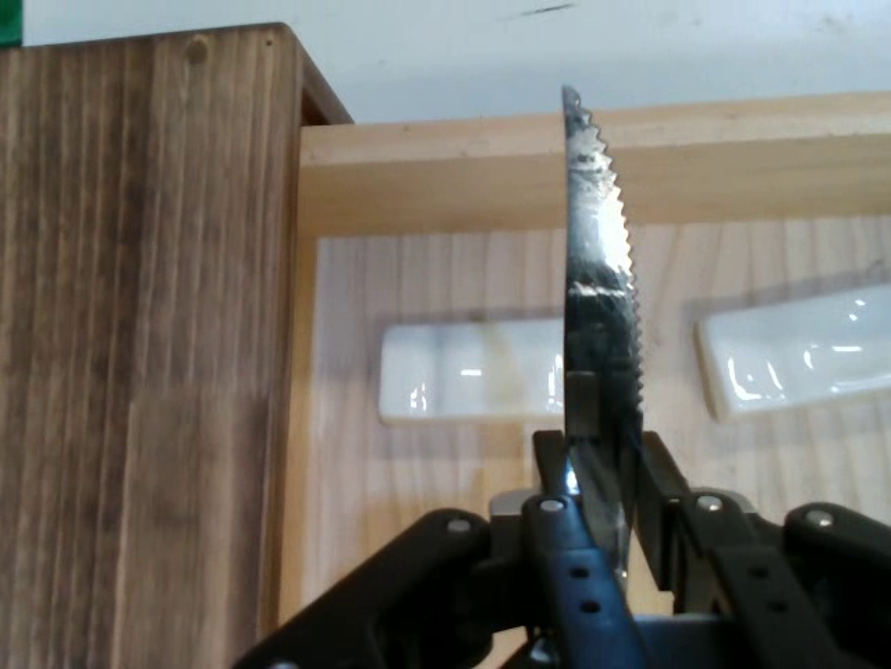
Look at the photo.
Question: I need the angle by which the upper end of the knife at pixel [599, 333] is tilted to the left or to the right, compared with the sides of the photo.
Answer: 2 degrees to the left.

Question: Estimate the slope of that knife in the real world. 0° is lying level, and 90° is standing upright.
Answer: 15 degrees.

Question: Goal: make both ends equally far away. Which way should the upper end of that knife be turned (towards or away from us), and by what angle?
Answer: Turn it 5 degrees away from us.

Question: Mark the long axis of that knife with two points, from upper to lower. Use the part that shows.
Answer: [592, 84] and [608, 584]

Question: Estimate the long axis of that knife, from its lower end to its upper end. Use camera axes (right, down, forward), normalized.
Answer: x=-0.05, y=-1.00, z=-0.07

